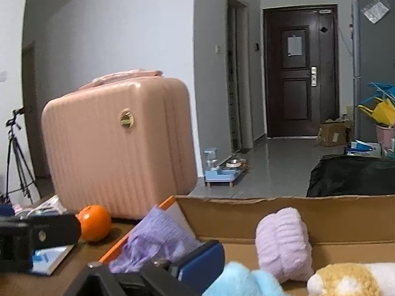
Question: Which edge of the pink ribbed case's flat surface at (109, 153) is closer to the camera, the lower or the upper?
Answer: Upper

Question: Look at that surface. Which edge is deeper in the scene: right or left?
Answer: Left

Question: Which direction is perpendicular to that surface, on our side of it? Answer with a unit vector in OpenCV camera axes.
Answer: [-0.43, 0.23, -0.88]

